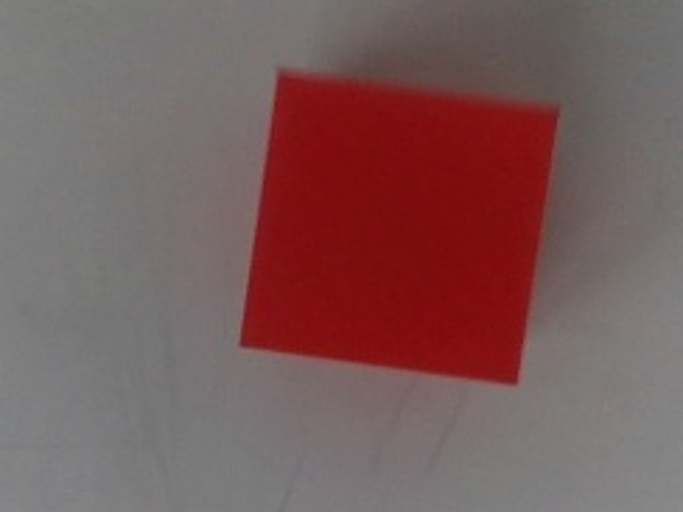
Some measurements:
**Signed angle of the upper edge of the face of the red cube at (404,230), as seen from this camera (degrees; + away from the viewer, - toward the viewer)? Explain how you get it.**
Normal (right, down, forward): (-0.01, 0.03, -1.00)
Result: -1

